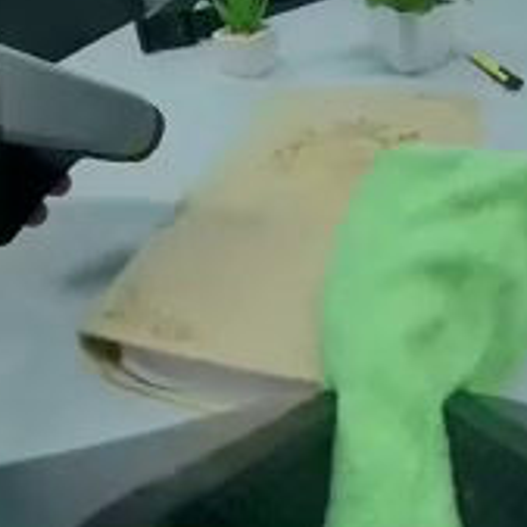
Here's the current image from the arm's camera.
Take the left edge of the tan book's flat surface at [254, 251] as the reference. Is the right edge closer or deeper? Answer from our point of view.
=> closer
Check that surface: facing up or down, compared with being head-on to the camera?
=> up
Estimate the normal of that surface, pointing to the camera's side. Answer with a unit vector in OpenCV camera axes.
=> x=-0.24, y=-0.70, z=-0.68
